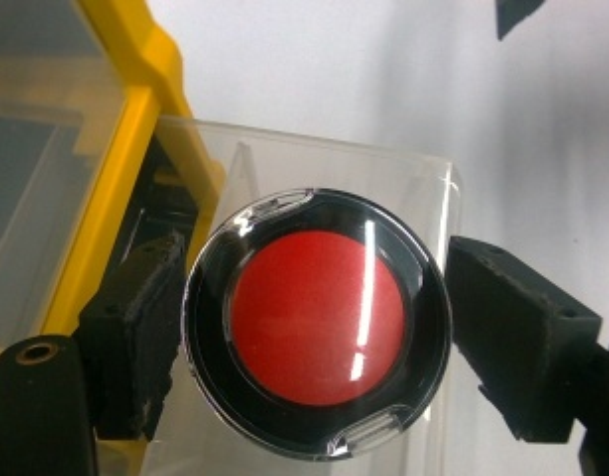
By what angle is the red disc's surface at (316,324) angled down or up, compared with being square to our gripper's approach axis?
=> 36° up
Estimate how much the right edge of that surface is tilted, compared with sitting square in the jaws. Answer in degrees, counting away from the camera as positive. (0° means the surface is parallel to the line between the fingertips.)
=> -2
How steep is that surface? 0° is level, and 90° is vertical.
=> 5°
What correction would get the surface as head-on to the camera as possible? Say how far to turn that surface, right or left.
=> Turn it 3° left
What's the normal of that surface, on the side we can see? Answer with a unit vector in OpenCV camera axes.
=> (0.03, -0.31, -0.95)
